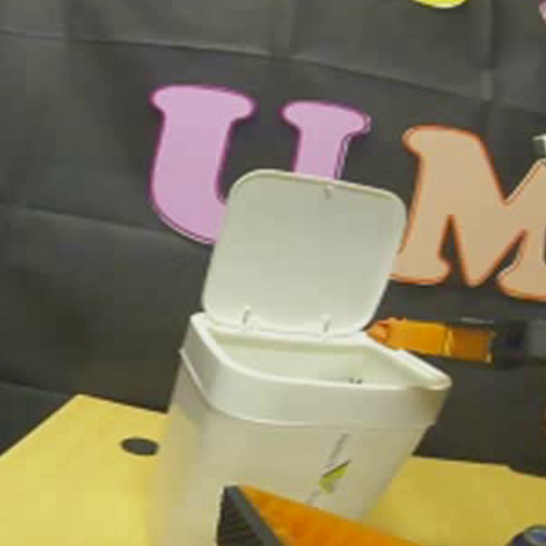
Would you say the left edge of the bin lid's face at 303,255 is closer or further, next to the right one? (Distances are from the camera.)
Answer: Closer
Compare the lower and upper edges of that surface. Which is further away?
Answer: Lower
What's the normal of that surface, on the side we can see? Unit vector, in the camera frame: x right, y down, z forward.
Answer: x=0.28, y=0.33, z=-0.90
